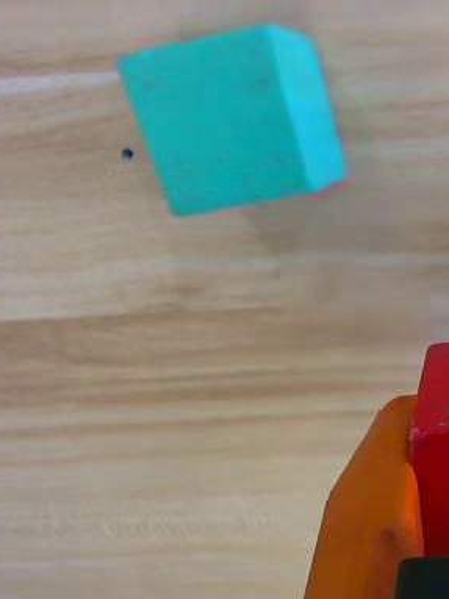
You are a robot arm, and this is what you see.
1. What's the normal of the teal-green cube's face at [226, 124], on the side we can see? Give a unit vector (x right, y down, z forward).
x=-0.38, y=0.30, z=-0.88
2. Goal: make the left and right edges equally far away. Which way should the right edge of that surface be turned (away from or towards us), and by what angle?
turn it 22 degrees away from us
